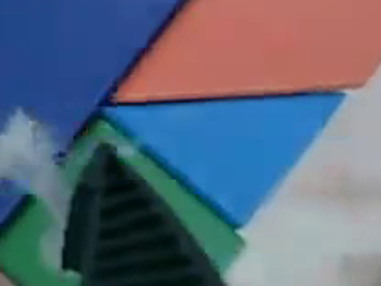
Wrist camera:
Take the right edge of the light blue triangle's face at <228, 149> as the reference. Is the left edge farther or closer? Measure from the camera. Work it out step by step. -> Normal (right, down, forward): x=0.39, y=0.03, z=-0.92
Result: Closer
